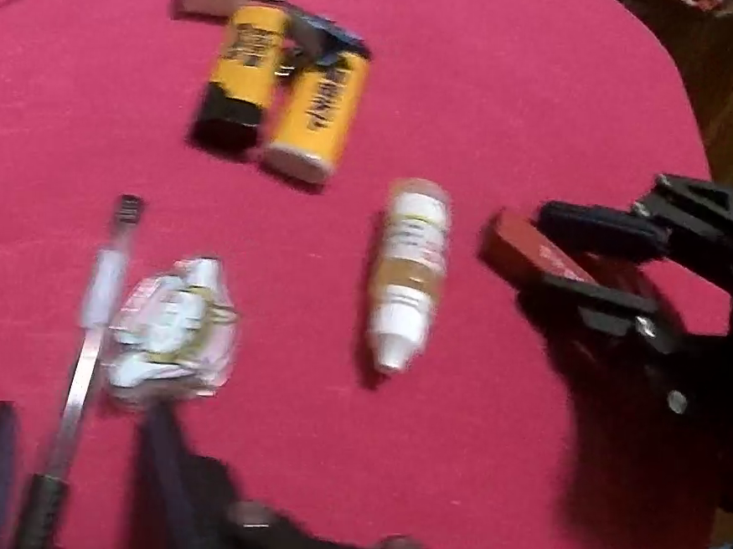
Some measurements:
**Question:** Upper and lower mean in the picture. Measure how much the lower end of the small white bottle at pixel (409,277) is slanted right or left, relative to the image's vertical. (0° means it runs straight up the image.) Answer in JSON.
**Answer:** {"direction": "left", "degrees": 10}

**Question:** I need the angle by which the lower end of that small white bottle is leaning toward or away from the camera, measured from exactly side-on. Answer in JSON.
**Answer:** {"direction": "toward", "degrees": 29}

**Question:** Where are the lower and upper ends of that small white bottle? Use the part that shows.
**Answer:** (387,375) and (422,179)

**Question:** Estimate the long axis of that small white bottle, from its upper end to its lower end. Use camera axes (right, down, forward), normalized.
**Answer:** [-0.21, 0.86, -0.46]

